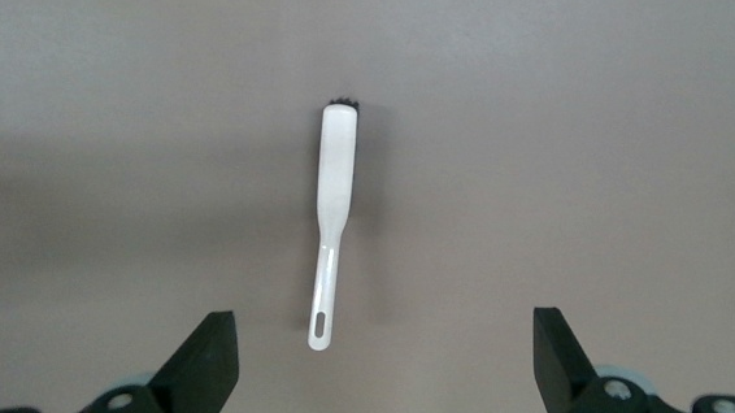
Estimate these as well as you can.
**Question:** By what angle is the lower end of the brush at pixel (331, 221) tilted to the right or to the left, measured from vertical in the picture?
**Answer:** 6 degrees left

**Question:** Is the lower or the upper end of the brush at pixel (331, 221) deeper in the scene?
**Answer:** Lower

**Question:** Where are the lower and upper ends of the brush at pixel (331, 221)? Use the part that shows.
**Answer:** (317, 350) and (344, 103)

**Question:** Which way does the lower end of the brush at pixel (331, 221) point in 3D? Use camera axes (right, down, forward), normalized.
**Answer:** [-0.10, 0.97, 0.22]

